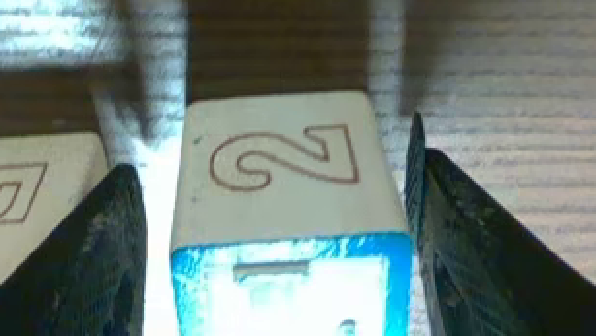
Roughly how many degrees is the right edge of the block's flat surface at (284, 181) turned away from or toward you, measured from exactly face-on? Toward by 3 degrees
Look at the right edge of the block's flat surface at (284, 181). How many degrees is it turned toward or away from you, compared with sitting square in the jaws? Toward by 3 degrees
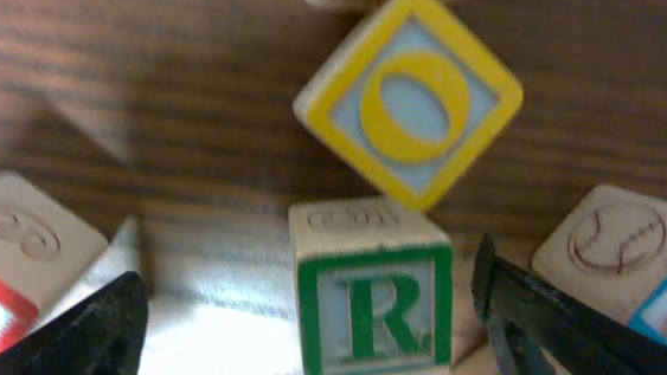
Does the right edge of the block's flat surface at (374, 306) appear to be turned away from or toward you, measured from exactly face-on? Away
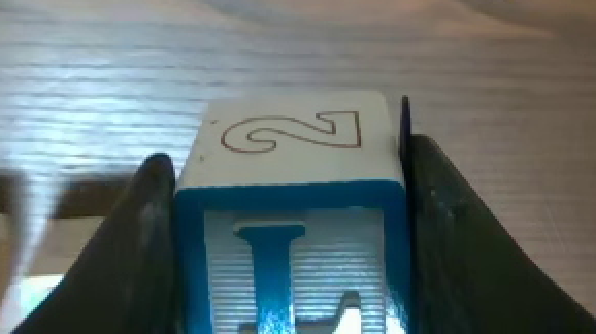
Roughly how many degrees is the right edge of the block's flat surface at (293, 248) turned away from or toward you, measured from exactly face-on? Toward by 2 degrees
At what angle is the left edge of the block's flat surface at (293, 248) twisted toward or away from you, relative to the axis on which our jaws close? Away by 3 degrees
